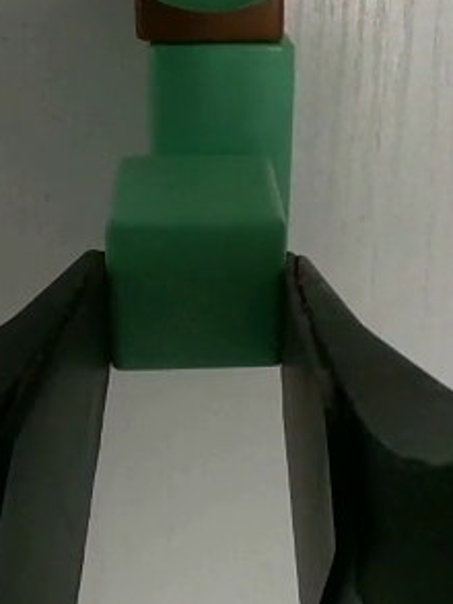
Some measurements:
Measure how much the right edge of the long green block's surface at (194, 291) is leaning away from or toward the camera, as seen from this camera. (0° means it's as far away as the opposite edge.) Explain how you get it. Normal (right, down, forward): (0.10, 0.48, -0.87)
Result: 4 deg away from the camera
